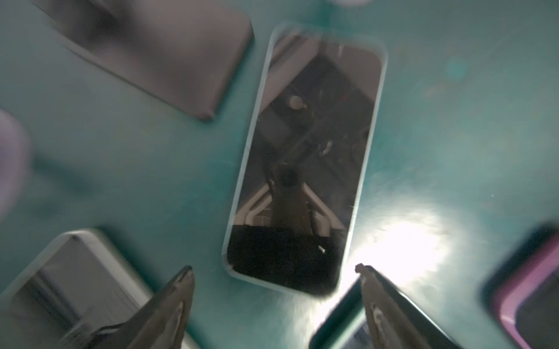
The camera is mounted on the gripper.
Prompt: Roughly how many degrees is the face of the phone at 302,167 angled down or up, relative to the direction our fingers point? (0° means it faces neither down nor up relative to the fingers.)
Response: Up by 30°.

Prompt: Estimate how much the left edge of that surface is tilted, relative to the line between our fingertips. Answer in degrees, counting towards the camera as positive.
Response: -2

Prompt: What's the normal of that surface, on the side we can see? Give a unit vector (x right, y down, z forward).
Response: x=-0.01, y=-0.03, z=-1.00

